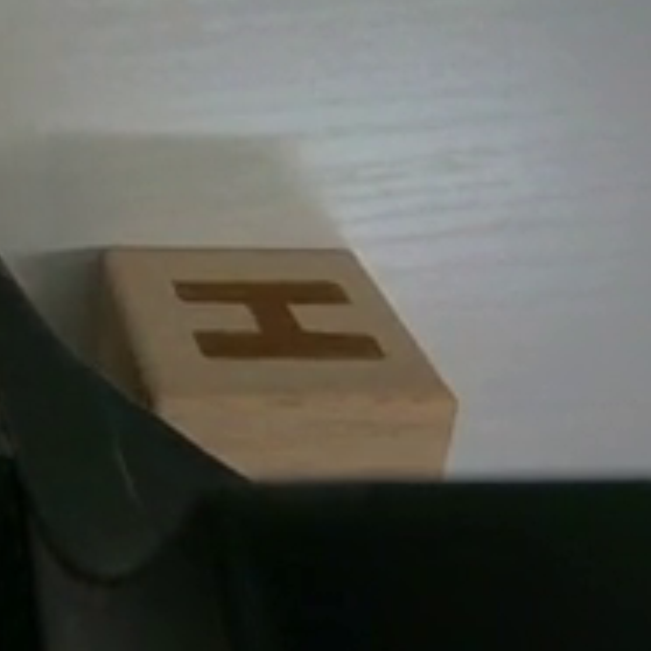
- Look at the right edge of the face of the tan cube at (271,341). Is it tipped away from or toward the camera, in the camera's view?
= Away from the camera
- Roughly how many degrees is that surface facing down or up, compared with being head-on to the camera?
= Up by 58°
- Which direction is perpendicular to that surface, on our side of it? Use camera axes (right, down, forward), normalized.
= (0.15, -0.85, -0.50)
